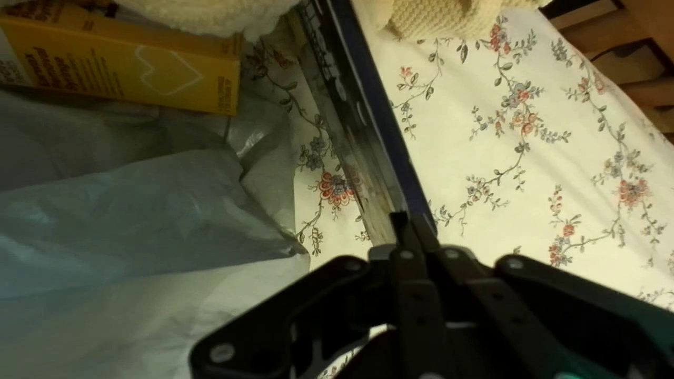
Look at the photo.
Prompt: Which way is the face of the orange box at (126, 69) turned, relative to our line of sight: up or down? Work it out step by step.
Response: Normal (right, down, forward): x=0.07, y=0.89, z=-0.45
Result: Down

